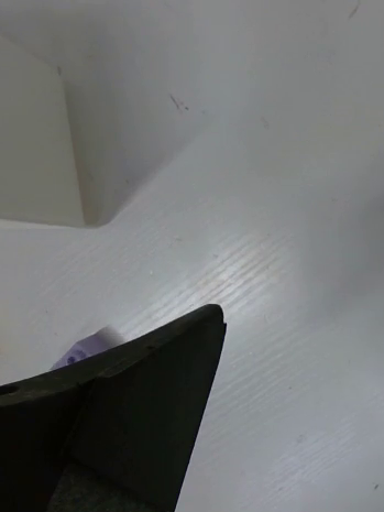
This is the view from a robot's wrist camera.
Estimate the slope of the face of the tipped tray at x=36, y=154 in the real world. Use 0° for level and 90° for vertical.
90°
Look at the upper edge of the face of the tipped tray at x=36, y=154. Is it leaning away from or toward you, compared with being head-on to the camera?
away
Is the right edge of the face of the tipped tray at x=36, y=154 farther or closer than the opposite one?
farther
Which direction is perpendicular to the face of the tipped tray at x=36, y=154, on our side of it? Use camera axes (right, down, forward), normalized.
(0.93, -0.16, -0.34)
